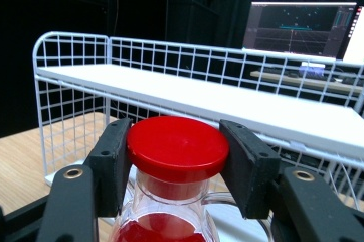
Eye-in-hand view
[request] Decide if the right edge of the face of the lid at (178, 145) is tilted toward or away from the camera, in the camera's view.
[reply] Away.
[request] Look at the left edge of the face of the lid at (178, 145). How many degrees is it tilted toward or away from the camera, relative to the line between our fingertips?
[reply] Toward by 4°.
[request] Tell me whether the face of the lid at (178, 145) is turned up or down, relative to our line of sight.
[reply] Up.
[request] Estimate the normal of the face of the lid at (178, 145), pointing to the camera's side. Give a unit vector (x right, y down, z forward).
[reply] (0.12, -0.91, -0.40)
